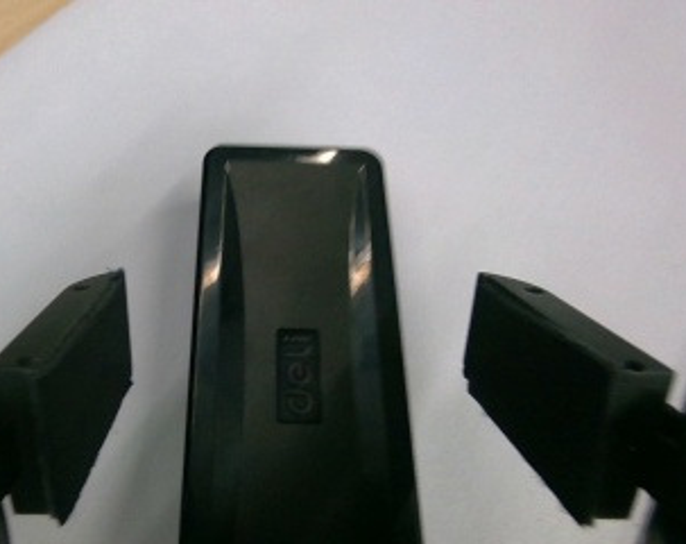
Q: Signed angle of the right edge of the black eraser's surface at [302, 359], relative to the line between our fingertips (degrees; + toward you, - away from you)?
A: -2
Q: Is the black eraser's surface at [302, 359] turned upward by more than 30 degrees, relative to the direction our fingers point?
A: Yes.
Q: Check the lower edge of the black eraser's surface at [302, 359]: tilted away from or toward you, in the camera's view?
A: Toward.
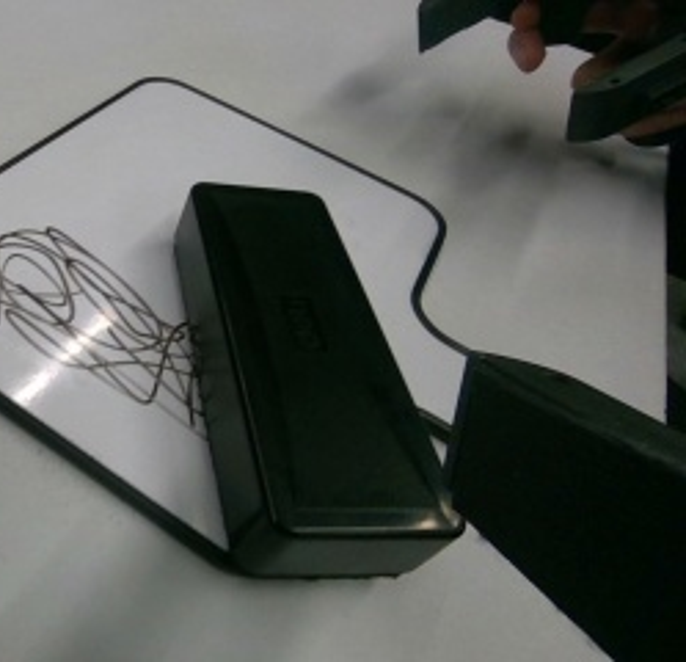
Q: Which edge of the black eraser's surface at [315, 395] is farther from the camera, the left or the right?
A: Right.
